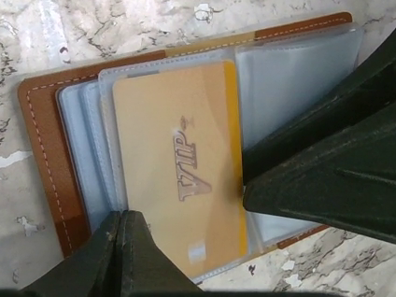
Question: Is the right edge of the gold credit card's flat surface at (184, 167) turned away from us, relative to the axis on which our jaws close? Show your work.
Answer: Normal (right, down, forward): (0.56, 0.15, -0.81)
Line between the fingertips: (0.99, 0.00, 0.15)
Result: Yes

